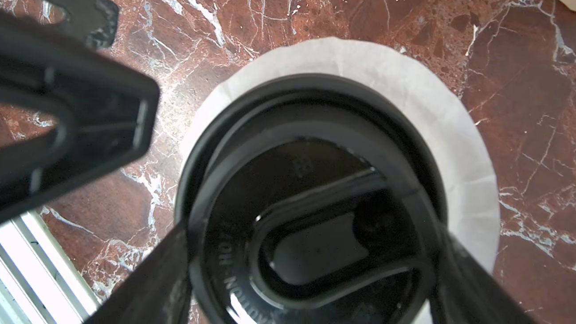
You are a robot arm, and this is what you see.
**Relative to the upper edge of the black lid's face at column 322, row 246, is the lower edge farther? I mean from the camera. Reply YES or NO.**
YES

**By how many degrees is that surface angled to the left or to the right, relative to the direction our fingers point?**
left by 2°

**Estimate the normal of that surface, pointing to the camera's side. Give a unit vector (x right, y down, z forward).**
x=-0.09, y=0.36, z=-0.93

